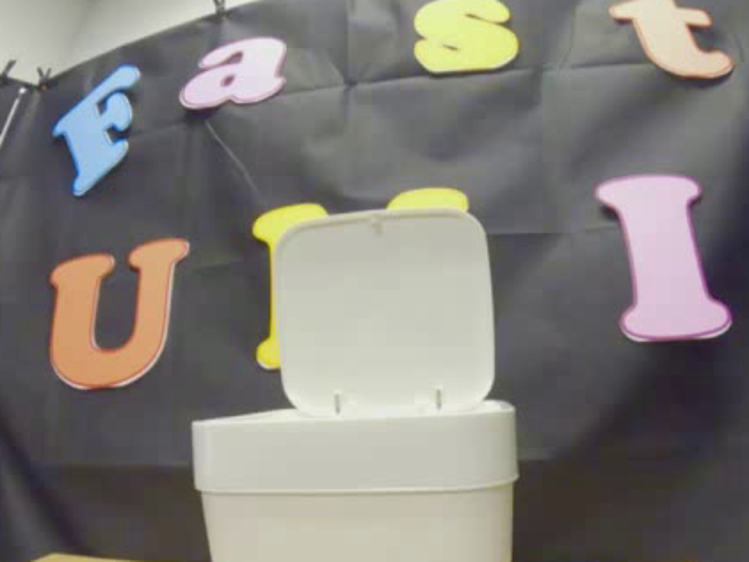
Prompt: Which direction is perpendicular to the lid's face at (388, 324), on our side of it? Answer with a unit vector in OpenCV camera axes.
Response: [-0.23, -0.16, -0.96]

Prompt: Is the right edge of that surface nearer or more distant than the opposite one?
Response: nearer

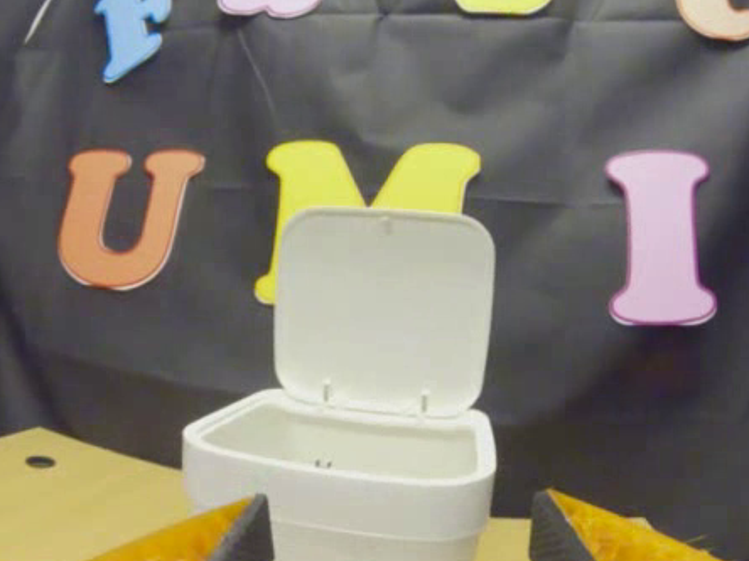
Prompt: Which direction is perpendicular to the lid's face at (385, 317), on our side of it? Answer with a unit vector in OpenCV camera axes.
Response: [-0.21, 0.05, -0.98]

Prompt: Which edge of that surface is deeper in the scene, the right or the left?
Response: the left edge

